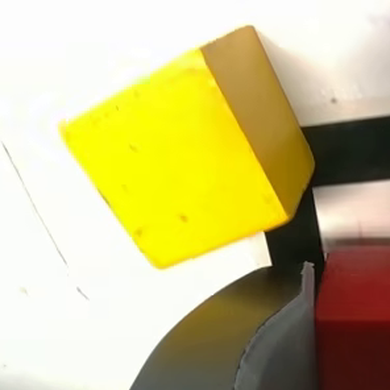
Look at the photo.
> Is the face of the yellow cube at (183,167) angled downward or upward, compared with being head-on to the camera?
Down
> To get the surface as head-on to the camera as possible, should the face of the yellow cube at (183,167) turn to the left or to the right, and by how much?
Turn it right by 21°
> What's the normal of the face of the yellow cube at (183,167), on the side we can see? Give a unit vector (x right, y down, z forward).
[-0.32, 0.38, -0.87]
